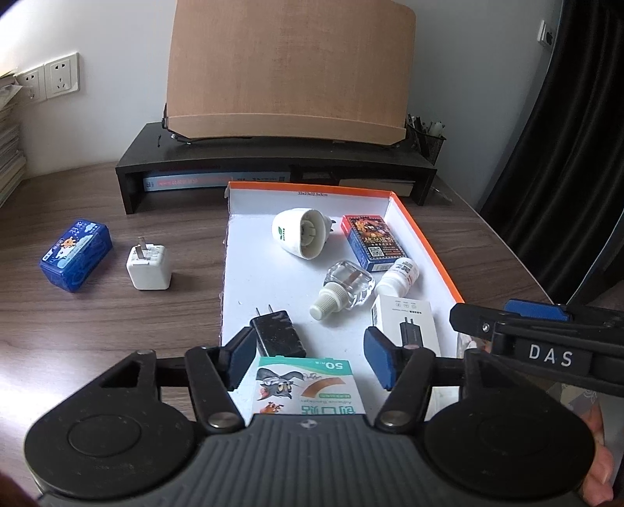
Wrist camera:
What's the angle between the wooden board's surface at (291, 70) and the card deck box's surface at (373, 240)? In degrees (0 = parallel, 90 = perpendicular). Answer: 74°
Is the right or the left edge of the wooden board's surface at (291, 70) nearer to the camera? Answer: the left edge
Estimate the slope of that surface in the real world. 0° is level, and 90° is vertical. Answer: 75°
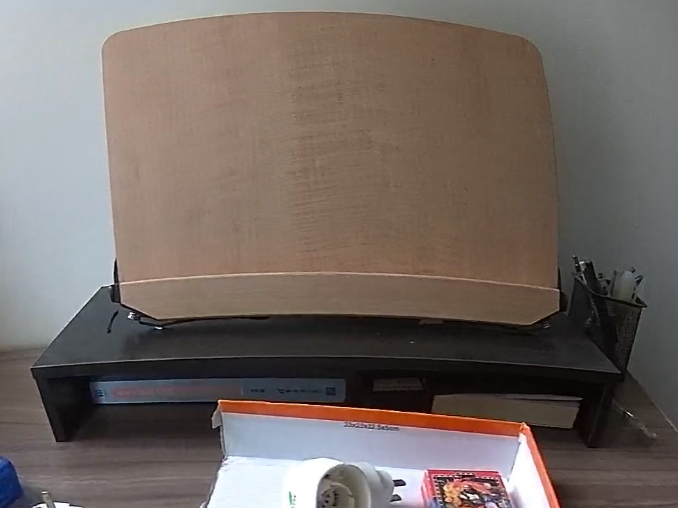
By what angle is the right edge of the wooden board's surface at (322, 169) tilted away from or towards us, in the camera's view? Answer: away from us by 3°
